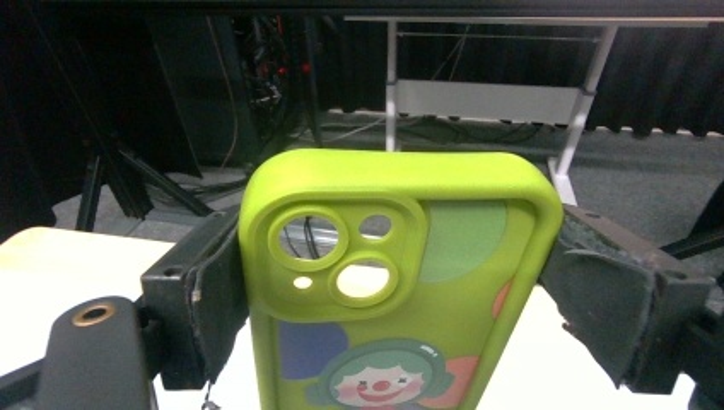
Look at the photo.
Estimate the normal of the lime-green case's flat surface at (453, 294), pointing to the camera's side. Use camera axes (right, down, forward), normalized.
[0.12, 0.50, -0.86]
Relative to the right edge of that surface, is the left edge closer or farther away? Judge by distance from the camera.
closer
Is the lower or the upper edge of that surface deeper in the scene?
lower
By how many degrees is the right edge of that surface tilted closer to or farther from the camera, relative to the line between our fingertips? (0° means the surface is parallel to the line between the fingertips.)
7 degrees farther
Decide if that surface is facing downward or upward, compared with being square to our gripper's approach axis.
down
